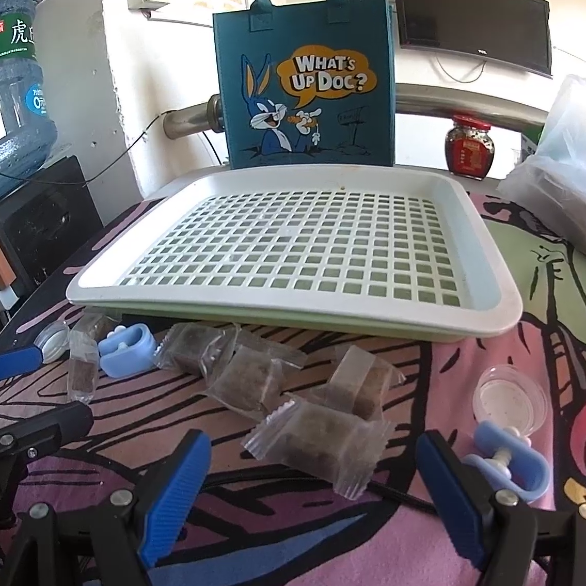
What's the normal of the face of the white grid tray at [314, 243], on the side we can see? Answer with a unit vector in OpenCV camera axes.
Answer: x=-0.11, y=-0.79, z=-0.60
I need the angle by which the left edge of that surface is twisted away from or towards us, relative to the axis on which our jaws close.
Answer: 4° away from us.
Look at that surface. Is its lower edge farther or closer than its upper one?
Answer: Closer.
